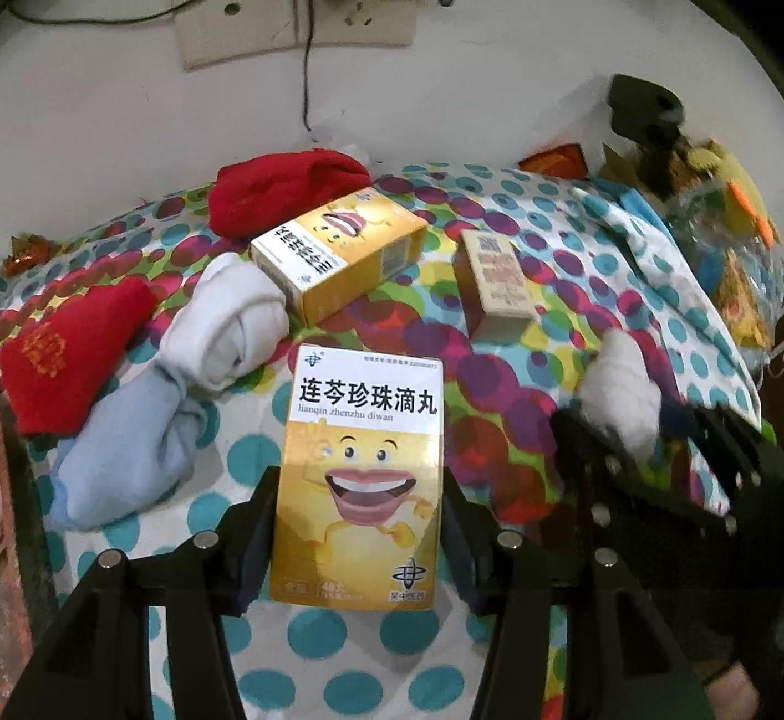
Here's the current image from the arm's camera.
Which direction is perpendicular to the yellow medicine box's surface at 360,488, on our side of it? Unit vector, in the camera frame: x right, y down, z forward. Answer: (0.19, -0.41, -0.89)
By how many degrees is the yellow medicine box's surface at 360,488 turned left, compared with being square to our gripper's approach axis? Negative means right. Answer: -6
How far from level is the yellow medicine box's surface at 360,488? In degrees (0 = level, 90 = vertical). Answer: 7°
